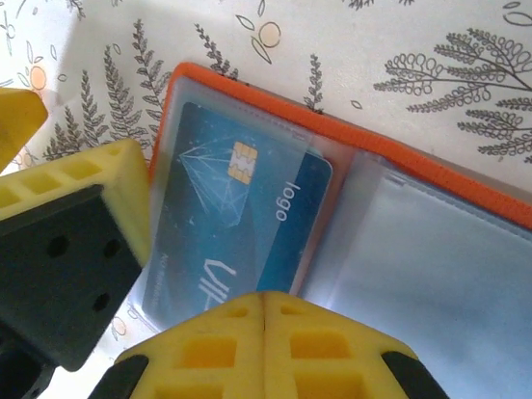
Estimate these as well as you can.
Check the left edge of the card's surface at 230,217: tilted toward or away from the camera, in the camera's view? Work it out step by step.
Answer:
Normal (right, down, forward): [-0.50, 0.21, -0.84]
Result: Away from the camera.
